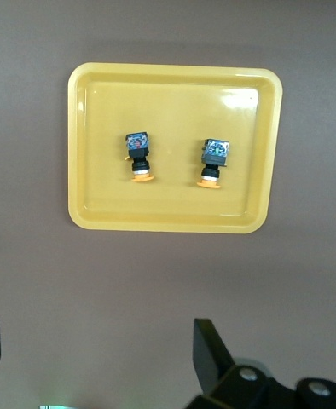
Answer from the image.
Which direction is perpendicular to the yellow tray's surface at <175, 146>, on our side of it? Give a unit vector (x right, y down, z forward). x=0.13, y=0.21, z=-0.97
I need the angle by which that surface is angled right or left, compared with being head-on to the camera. Right by 9 degrees.
